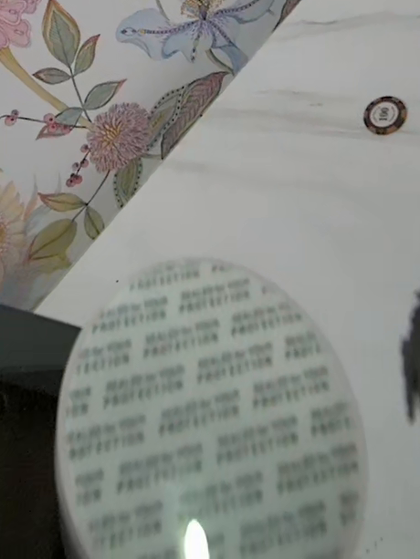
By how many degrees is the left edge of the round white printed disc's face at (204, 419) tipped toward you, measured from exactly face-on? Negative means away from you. 7
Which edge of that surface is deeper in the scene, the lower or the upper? The upper edge.
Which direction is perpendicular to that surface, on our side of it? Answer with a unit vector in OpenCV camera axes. (0.14, -0.32, -0.94)
